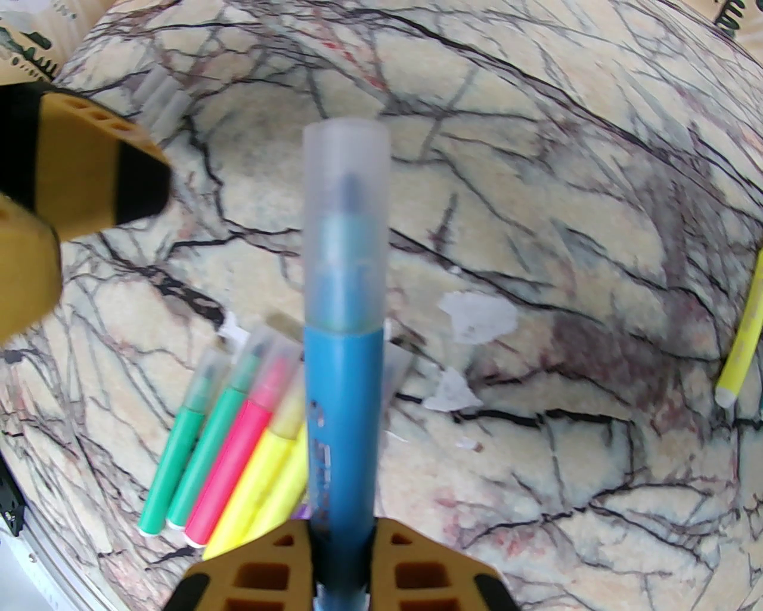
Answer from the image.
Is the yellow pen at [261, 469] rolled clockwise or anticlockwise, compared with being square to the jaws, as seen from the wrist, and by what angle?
clockwise by 31 deg
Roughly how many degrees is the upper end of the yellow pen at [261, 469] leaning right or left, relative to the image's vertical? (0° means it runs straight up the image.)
right by 27 deg
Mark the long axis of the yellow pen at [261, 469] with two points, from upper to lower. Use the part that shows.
[312, 371] and [213, 564]
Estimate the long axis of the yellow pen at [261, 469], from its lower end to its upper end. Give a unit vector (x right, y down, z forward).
x=0.45, y=-0.89, z=0.08
